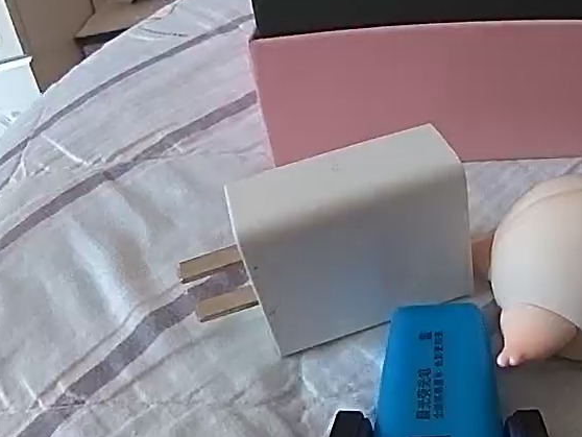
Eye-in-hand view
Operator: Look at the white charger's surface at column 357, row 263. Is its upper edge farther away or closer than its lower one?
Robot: closer
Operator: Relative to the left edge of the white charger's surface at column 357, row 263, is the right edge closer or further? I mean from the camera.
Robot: further
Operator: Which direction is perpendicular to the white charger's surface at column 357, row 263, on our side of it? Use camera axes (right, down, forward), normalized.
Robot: (0.18, 0.49, -0.85)
